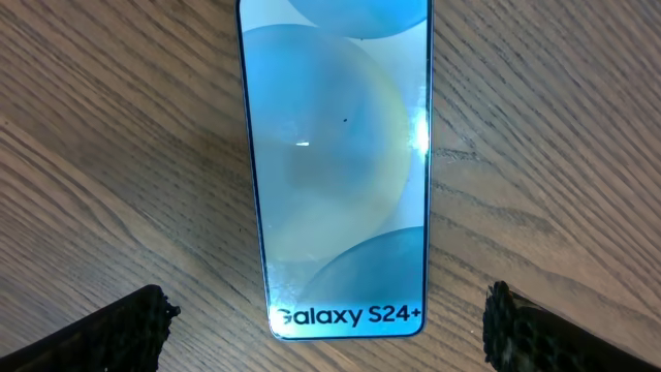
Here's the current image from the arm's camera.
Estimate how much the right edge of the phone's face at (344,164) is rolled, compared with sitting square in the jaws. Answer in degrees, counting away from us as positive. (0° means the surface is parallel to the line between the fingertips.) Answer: 0
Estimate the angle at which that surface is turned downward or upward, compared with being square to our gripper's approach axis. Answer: 12° up.
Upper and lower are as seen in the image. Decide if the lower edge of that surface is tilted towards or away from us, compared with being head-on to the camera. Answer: Away.
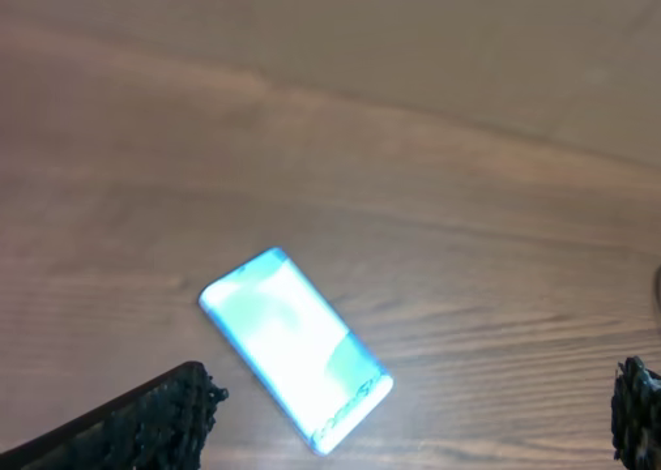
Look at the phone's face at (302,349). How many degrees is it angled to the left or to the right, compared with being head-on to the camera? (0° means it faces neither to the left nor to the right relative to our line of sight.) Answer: 5° right.
